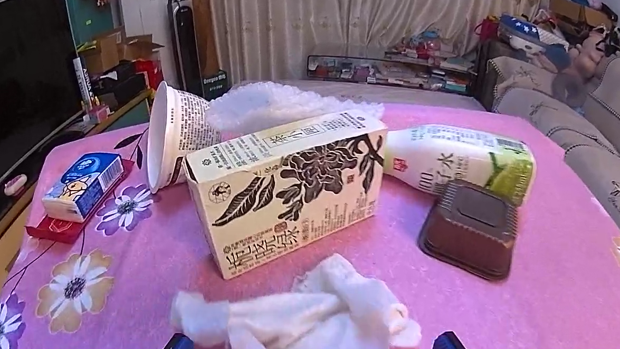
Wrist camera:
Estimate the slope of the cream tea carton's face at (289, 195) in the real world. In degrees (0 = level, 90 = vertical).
89 deg

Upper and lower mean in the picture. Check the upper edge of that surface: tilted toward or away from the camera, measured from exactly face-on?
toward the camera

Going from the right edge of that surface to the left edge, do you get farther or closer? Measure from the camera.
closer

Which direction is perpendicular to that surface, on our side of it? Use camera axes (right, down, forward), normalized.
[0.52, 0.46, -0.73]

